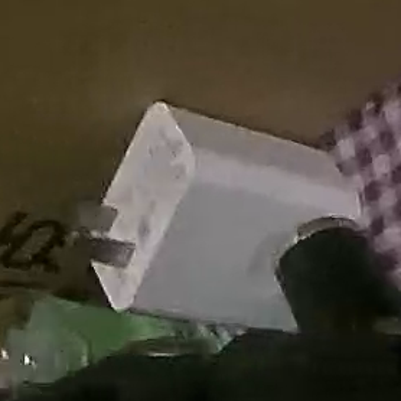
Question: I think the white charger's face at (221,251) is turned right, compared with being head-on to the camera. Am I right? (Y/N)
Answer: Y

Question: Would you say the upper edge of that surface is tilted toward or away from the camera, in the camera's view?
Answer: Toward.

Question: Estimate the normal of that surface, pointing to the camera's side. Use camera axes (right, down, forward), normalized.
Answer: (0.32, 0.57, -0.76)

